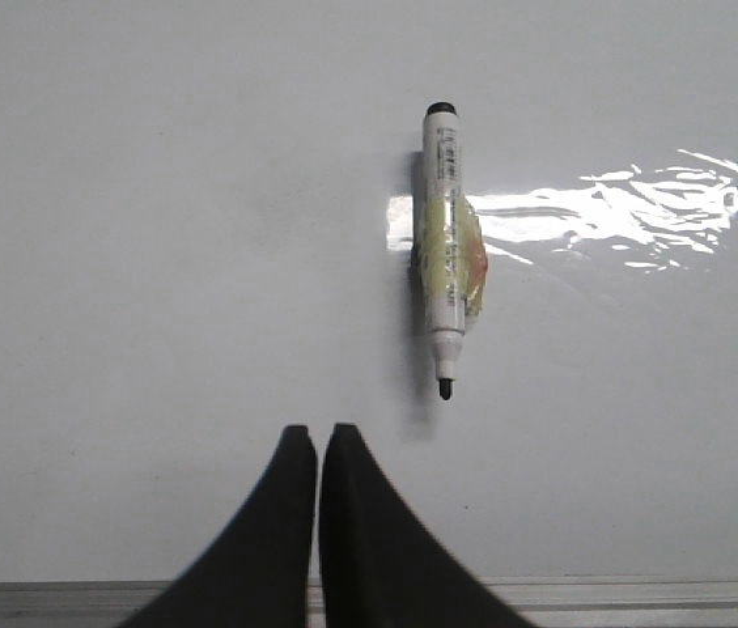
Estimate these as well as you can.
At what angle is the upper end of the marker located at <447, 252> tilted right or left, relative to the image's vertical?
2 degrees left

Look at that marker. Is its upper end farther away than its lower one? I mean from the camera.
yes

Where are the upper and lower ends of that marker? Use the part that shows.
<442, 102> and <453, 399>

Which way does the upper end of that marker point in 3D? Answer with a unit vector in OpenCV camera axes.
[0.01, -0.96, 0.29]

